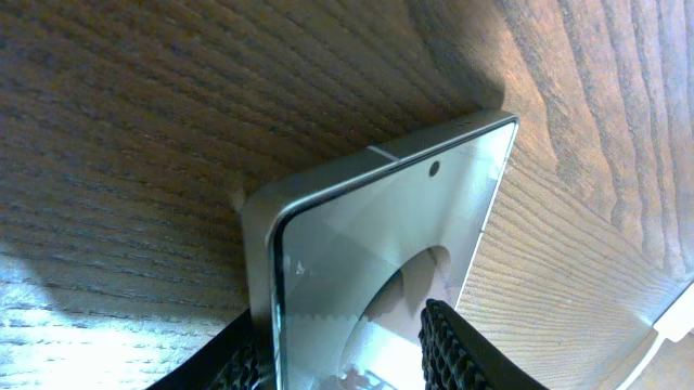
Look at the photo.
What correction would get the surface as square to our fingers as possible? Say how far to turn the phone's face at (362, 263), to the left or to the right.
Turn it to the left by 36 degrees

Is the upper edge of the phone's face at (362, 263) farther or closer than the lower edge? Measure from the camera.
Closer

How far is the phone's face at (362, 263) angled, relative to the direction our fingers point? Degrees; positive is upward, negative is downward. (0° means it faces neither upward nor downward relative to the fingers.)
-6

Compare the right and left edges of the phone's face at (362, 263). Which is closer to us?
The left edge

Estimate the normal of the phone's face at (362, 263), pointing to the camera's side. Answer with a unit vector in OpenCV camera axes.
(0.58, 0.43, -0.69)

